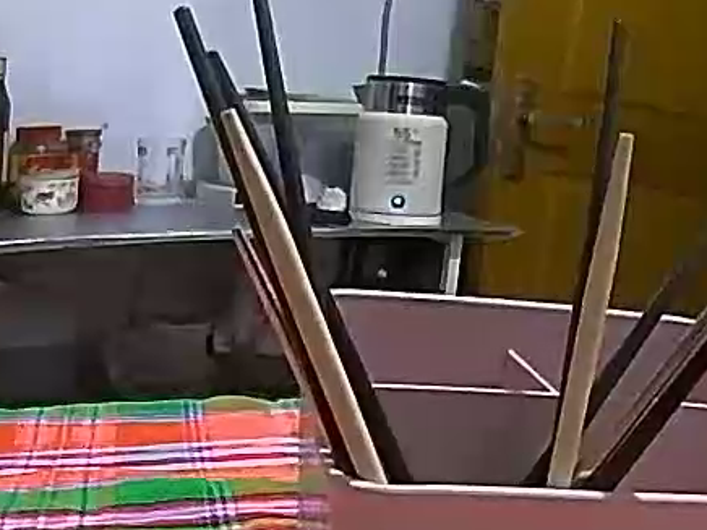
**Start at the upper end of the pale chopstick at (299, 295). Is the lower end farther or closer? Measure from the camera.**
farther

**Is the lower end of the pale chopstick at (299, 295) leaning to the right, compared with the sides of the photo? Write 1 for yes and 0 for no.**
1

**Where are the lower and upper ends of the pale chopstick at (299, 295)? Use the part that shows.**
(373, 483) and (225, 110)

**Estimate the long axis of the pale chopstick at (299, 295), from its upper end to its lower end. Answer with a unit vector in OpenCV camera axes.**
x=0.33, y=0.91, z=0.27

